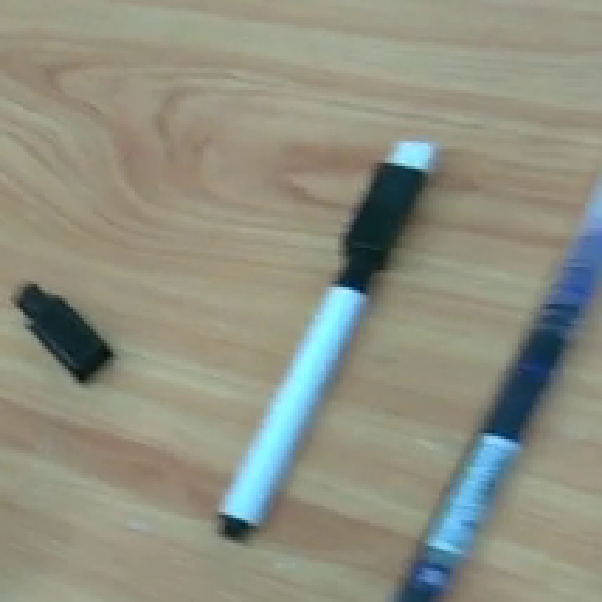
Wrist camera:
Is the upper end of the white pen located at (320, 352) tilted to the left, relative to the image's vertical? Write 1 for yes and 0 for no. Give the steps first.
Ends: upper (419, 140); lower (232, 538)
Result: 0
